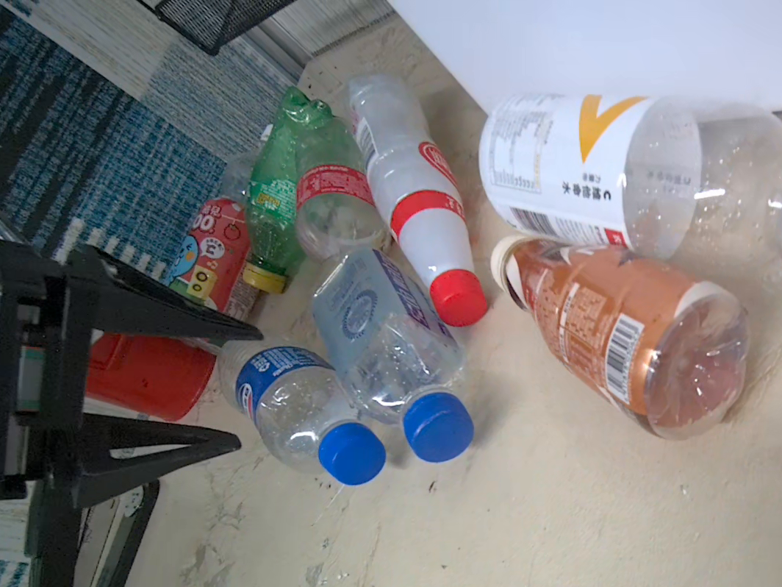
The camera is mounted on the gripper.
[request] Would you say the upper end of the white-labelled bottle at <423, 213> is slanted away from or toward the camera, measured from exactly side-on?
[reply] away
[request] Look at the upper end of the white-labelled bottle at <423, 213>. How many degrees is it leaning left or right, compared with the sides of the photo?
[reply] left by 22°
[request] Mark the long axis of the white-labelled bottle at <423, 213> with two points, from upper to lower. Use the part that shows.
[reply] <368, 75> and <469, 325>
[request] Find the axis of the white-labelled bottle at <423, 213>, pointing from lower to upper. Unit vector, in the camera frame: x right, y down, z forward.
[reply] x=-0.23, y=-0.74, z=0.63
